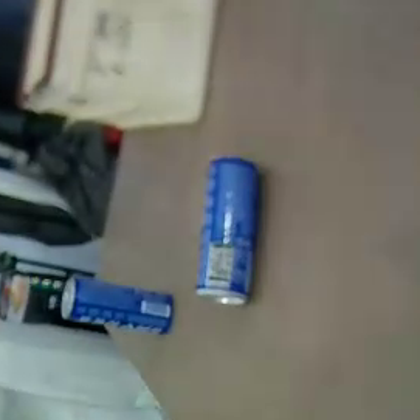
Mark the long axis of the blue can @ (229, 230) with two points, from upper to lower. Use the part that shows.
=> (235, 157) and (221, 302)
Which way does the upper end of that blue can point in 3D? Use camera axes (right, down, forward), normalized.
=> [0.11, -0.96, 0.27]
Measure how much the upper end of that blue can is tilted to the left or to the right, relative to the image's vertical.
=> right by 6°
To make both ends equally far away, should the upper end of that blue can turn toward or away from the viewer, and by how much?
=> turn it toward the viewer by 14°
